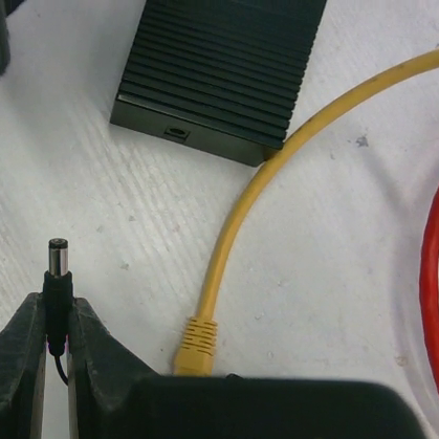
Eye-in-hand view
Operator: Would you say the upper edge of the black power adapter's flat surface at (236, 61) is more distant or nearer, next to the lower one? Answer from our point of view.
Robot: More distant.
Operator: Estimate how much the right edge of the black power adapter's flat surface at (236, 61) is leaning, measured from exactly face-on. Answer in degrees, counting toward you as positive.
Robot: -18
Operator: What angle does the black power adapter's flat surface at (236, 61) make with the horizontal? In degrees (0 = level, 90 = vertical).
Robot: 1°.
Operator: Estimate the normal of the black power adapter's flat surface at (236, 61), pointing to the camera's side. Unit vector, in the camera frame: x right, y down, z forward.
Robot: (0.27, -0.11, -0.96)
